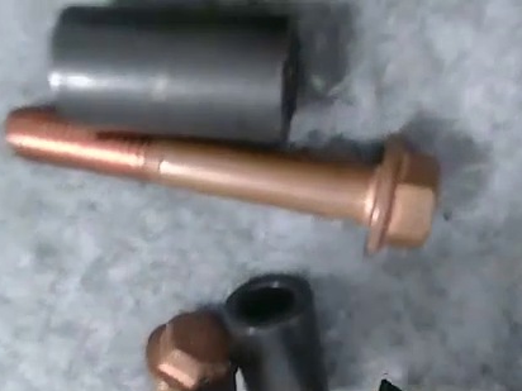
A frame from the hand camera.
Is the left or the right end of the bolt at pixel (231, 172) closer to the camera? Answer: Right
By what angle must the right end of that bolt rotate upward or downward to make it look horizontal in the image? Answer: Turn it up by 10 deg
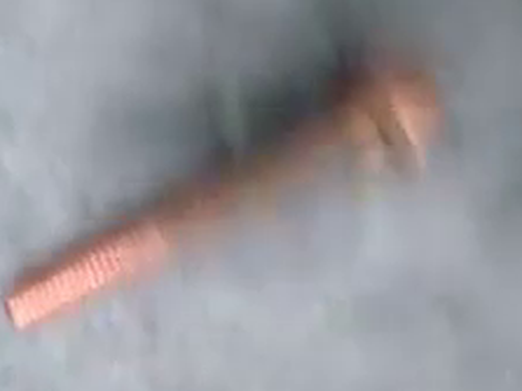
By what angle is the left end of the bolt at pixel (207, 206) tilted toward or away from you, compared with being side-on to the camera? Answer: Away by 5 deg
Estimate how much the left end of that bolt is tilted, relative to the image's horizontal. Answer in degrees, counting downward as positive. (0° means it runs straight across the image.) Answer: 28
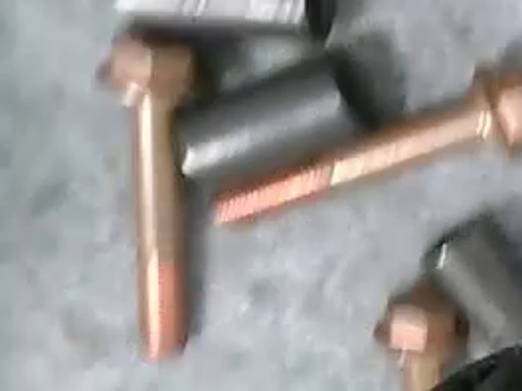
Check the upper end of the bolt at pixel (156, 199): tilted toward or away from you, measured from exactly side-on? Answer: Toward
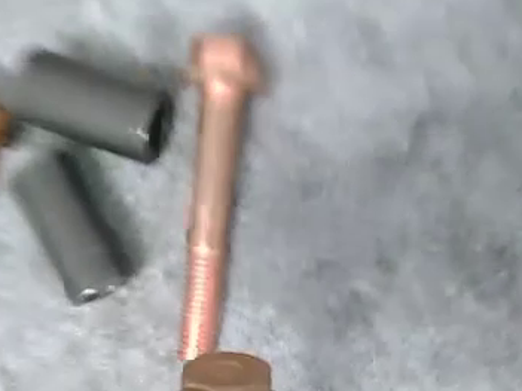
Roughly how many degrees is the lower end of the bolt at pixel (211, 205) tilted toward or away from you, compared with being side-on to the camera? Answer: Away by 5 deg
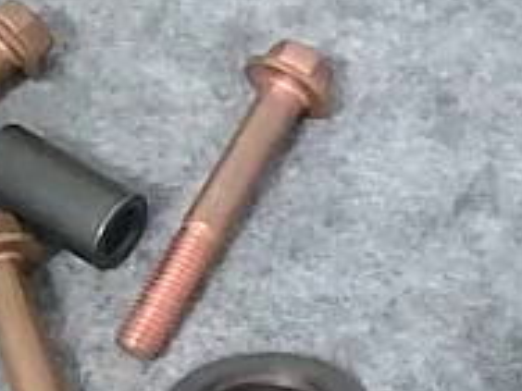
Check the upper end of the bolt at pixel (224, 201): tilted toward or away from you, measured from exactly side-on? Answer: Away
